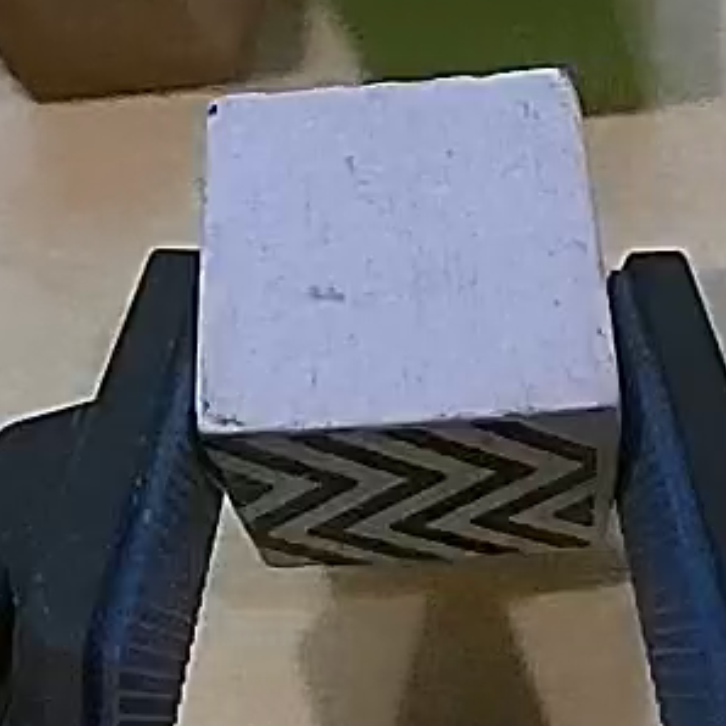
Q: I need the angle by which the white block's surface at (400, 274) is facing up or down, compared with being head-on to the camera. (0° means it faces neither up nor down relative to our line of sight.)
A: Up by 30°.
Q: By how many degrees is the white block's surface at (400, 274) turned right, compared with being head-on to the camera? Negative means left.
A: -6
